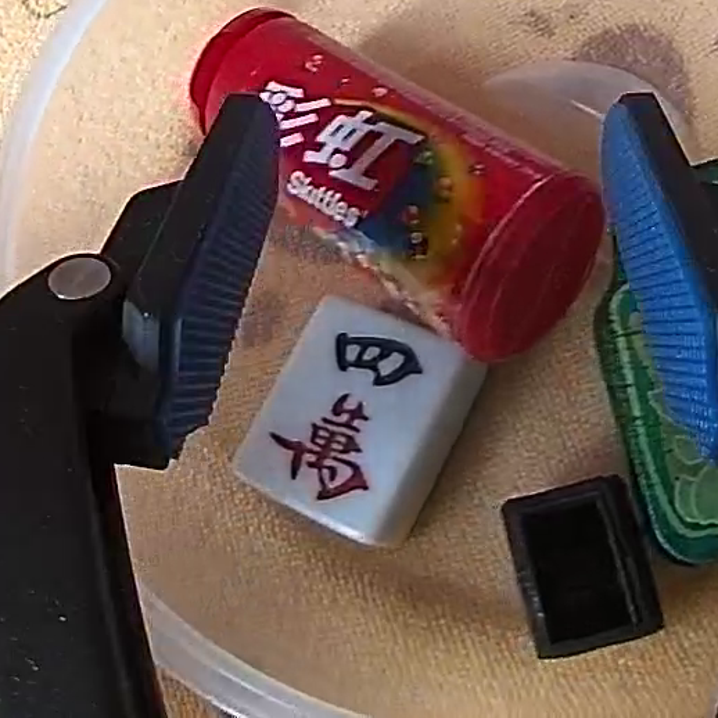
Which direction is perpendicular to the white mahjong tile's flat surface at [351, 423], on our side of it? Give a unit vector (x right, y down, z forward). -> [-0.34, -0.22, -0.91]
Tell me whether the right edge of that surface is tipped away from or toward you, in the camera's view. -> Toward
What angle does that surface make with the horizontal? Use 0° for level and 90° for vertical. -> 4°
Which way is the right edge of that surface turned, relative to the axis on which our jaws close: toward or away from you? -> Toward
